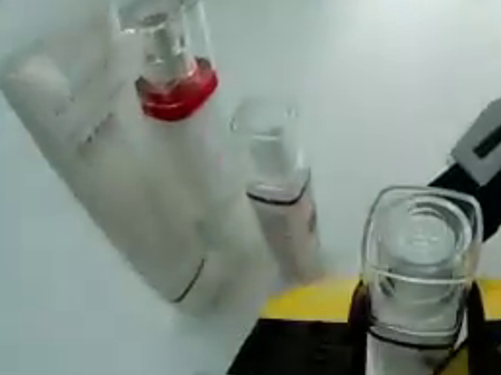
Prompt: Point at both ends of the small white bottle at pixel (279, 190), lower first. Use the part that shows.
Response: (307, 282) and (256, 97)

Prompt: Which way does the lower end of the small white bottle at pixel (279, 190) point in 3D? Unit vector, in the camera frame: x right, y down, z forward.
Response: [0.23, 0.73, 0.65]

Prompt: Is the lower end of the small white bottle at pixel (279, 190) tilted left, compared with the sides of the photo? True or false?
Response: False.

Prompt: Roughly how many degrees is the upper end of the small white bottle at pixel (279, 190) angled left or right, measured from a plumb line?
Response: Left by 2 degrees.

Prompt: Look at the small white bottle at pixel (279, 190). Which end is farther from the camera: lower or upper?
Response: The lower end.

